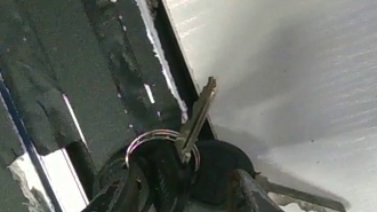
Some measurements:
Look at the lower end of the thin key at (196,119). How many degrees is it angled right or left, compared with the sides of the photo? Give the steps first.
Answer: Ends: lower (177,160); upper (215,78)
Result: 25° left
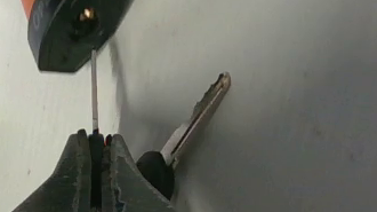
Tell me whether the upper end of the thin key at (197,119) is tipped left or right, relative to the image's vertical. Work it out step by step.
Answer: Ends: upper (230,74); lower (164,163)
Result: right
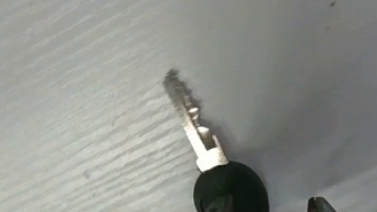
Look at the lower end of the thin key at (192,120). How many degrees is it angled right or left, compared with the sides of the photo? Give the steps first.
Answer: Ends: lower (216,168); upper (168,71)
Result: 26° right
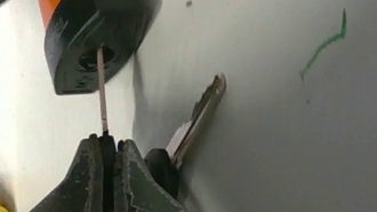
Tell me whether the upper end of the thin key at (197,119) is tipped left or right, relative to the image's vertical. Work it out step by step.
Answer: Ends: upper (226,76); lower (168,162)
Result: right
